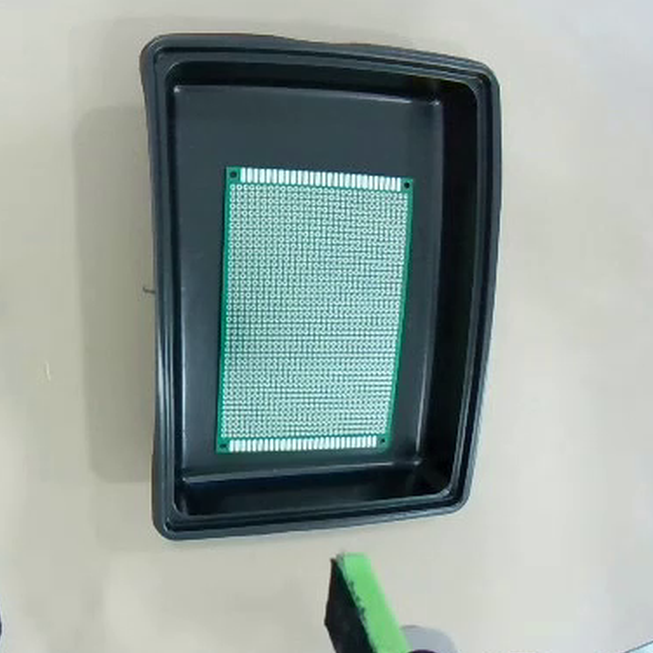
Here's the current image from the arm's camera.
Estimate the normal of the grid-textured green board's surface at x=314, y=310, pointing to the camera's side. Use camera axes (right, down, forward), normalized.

(0.30, 0.23, -0.92)

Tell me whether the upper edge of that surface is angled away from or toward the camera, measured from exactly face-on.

Toward.

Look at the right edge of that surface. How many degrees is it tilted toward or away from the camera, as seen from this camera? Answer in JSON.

{"direction": "away", "degrees": 17}

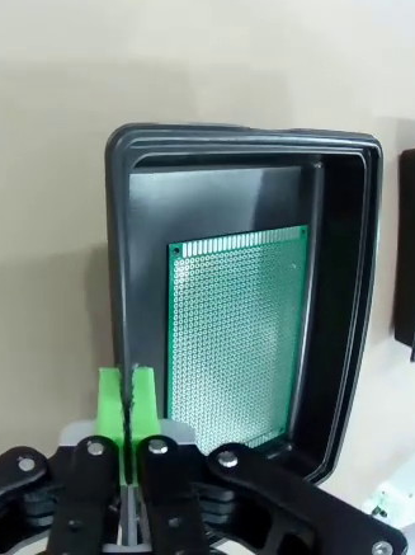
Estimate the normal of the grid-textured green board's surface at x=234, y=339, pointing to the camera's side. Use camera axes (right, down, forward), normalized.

(0.57, 0.27, -0.77)

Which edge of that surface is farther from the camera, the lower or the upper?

Lower.

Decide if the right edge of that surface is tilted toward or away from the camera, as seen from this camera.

Away.

